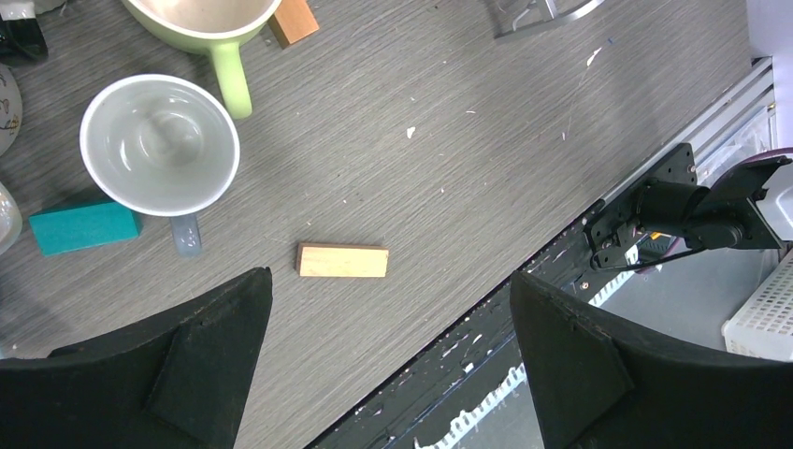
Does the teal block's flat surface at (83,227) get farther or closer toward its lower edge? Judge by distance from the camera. farther
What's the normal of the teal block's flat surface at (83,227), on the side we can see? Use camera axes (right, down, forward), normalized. (0.41, 0.19, -0.89)
